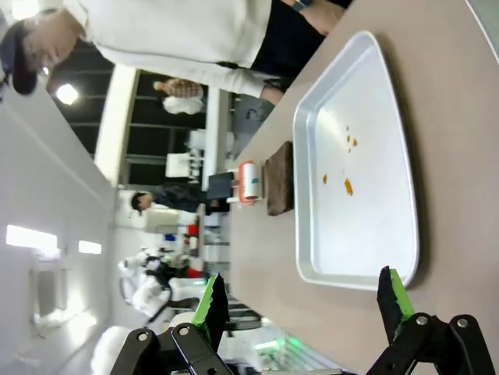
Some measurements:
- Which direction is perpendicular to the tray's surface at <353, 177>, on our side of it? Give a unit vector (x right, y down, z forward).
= (-0.96, -0.06, -0.26)
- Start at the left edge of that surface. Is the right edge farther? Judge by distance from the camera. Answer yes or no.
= No
